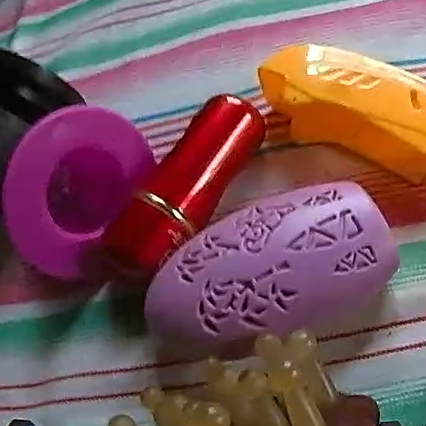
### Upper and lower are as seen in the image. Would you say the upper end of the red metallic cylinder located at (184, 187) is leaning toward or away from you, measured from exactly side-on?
away

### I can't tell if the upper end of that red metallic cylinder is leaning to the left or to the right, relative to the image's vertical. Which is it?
right

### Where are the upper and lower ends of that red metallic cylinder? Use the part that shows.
(251, 104) and (120, 272)

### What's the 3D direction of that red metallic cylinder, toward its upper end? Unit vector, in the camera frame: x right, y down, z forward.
[0.56, -0.76, 0.34]

